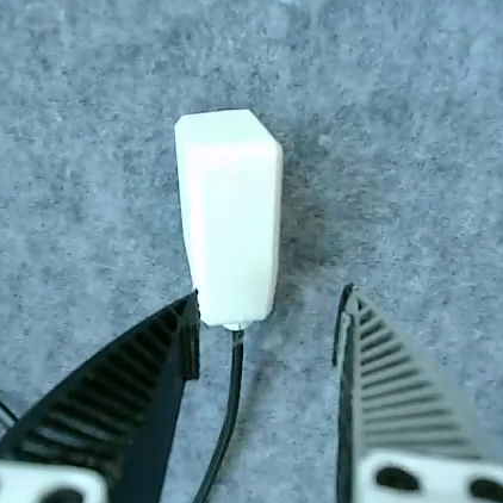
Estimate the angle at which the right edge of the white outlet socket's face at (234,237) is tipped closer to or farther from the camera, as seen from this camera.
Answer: Farther from the camera by 3 degrees.
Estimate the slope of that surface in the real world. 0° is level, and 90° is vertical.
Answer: 8 degrees.
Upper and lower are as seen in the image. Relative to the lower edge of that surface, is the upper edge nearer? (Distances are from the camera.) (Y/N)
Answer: Y
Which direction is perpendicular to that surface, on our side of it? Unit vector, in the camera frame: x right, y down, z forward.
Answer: x=0.07, y=0.50, z=-0.86
